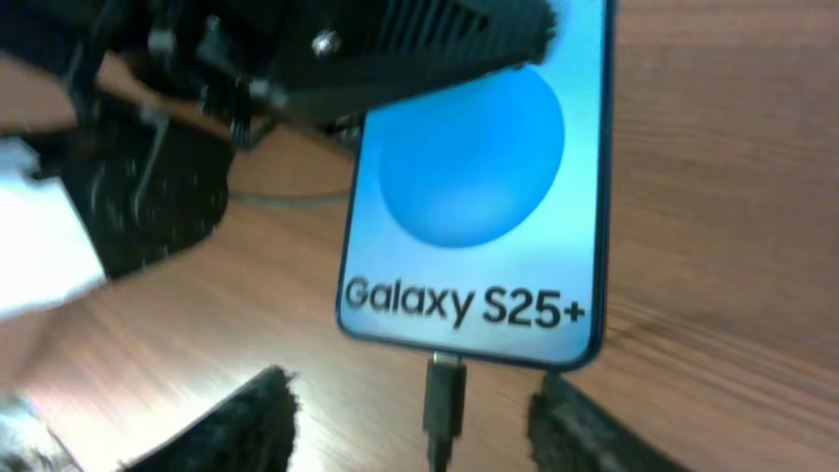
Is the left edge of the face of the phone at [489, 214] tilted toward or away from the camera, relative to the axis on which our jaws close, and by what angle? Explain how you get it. Normal (right, down, forward): [-0.46, -0.21, -0.86]
Line between the fingertips: [1.00, 0.01, 0.00]
Result: Away from the camera by 28°
